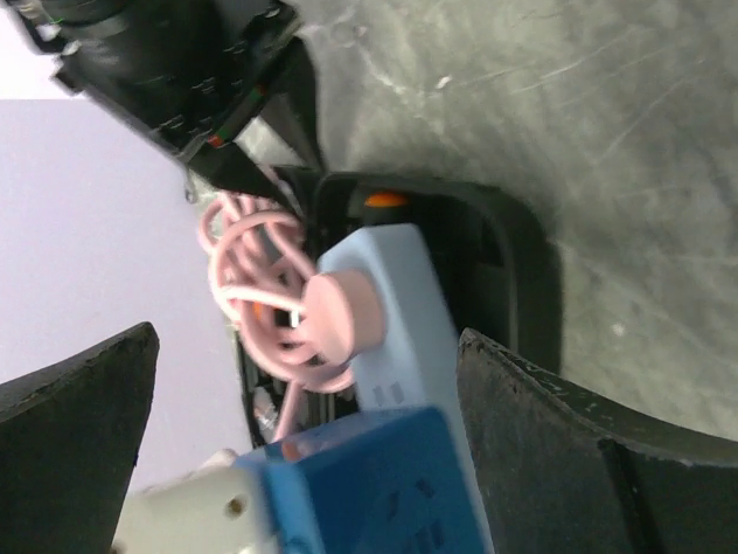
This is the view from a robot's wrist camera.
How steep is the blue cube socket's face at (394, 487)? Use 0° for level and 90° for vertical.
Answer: 88 degrees
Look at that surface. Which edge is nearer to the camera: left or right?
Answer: The left edge
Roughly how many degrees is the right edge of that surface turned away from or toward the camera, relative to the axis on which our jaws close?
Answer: Away from the camera by 26 degrees
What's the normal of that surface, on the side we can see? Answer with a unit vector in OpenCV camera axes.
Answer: [0.50, -0.34, -0.80]
